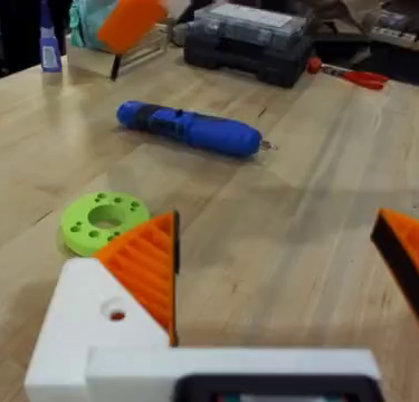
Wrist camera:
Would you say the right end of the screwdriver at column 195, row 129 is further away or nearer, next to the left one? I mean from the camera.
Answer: nearer
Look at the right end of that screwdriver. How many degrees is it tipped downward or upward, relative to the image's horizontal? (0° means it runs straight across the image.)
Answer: 14° down
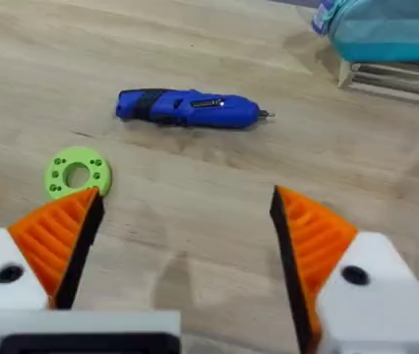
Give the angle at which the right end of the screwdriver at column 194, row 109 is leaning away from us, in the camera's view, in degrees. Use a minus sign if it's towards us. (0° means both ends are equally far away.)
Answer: -7
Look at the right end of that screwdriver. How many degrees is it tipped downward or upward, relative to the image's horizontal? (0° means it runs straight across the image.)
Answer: 5° down
